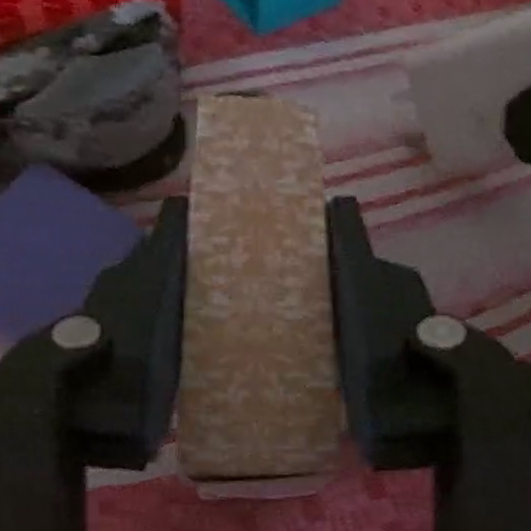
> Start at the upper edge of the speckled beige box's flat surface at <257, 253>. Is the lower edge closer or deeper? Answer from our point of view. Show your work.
Normal (right, down, forward): [0.10, -0.39, -0.92]
Result: closer
